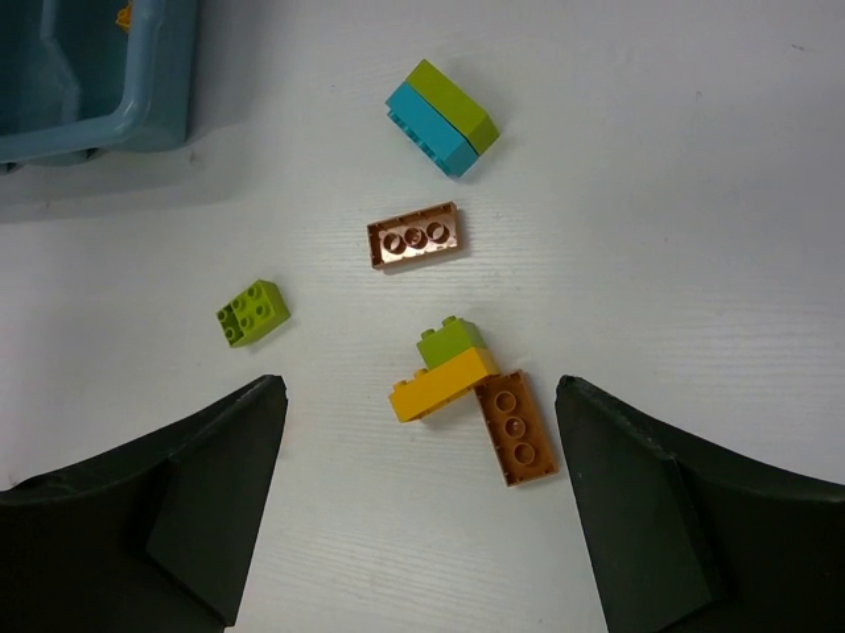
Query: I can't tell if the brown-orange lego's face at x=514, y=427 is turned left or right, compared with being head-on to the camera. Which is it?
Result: Left.
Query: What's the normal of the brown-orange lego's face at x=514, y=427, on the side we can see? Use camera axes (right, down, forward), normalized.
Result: x=-0.32, y=-0.09, z=-0.94
